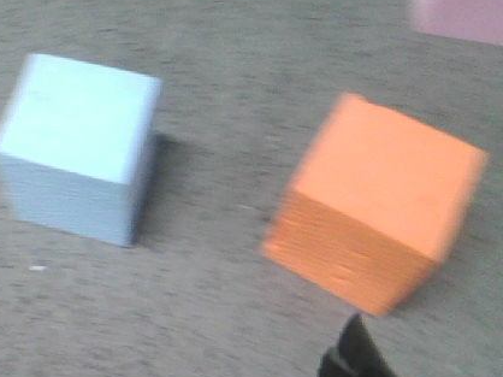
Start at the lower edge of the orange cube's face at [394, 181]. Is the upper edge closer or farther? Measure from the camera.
farther
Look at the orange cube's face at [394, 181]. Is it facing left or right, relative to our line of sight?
right
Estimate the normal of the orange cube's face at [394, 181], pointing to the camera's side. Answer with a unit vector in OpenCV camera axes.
[0.21, -0.54, -0.82]
